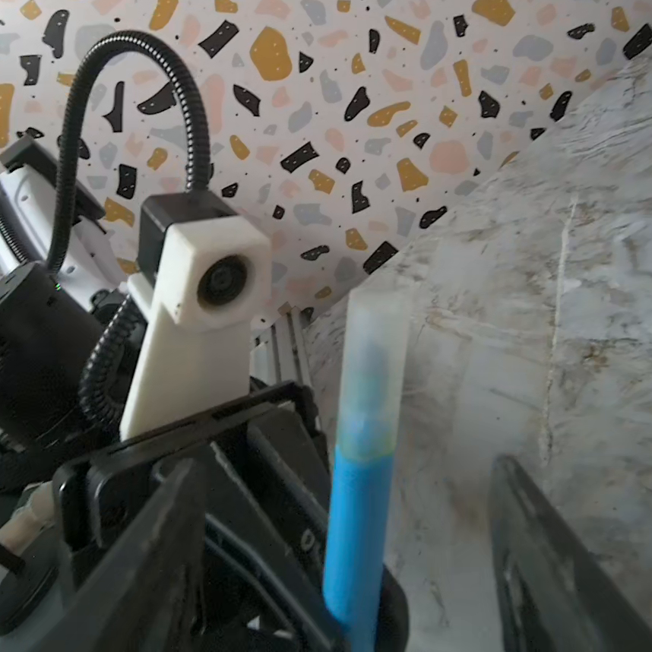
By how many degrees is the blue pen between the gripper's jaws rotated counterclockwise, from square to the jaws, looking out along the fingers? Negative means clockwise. -6
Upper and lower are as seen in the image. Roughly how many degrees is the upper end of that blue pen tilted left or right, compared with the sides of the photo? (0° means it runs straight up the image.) Right by 6°.
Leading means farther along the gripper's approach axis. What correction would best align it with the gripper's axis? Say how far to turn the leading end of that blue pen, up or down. Turn it down by 71°.
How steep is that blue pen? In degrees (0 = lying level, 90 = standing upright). 47°.
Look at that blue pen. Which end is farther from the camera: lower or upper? The lower end.
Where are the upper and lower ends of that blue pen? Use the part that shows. <380, 290> and <345, 650>
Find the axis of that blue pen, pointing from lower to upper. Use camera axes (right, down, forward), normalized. (0.08, -0.93, -0.37)
